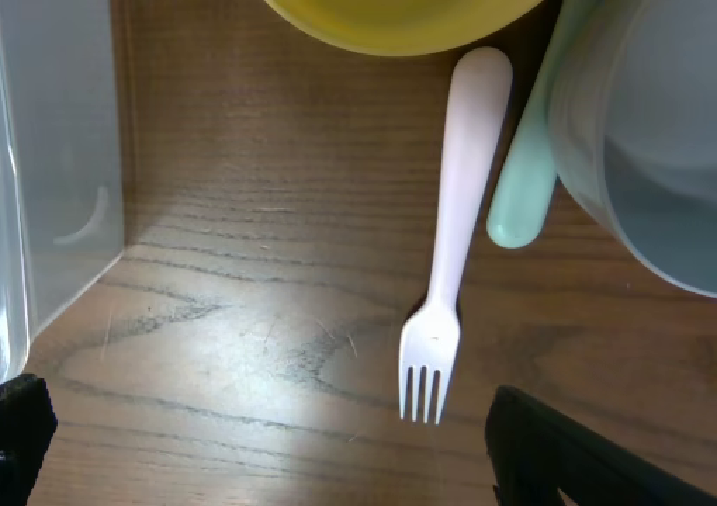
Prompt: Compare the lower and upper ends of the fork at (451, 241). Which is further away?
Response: The lower end.

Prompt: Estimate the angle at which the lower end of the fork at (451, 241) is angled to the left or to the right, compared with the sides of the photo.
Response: 11° to the left.

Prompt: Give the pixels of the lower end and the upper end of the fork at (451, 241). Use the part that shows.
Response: (416, 422) and (487, 48)

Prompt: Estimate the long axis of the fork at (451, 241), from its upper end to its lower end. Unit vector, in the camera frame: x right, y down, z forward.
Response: (-0.11, 0.94, 0.31)

